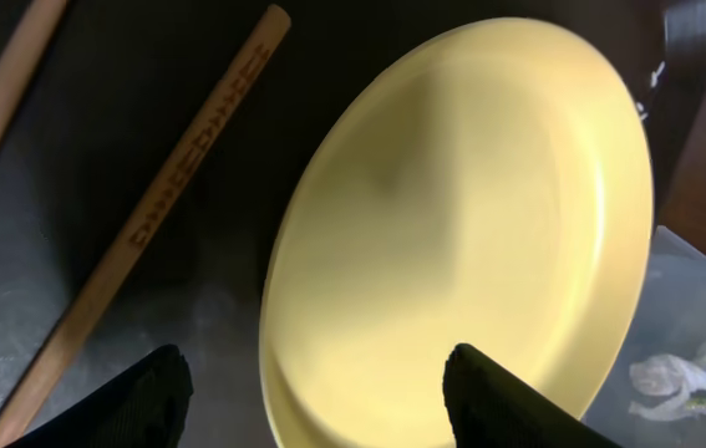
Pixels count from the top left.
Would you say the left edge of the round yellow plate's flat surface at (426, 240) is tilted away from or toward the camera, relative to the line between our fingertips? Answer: Toward
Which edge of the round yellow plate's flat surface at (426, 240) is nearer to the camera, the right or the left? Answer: Left
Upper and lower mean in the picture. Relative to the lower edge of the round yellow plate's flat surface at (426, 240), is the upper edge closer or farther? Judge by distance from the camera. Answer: Closer
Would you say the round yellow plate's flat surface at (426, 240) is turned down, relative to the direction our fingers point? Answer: No
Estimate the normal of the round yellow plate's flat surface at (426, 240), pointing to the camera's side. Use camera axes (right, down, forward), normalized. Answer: x=0.50, y=0.20, z=-0.84
